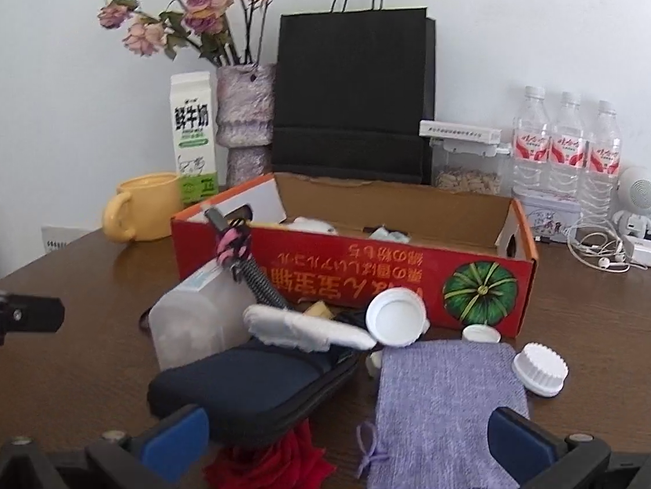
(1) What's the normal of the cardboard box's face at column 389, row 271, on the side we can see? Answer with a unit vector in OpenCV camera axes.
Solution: x=-0.33, y=0.36, z=-0.88
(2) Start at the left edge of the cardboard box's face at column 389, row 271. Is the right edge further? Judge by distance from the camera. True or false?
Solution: False
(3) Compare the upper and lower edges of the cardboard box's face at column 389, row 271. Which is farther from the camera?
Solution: Lower
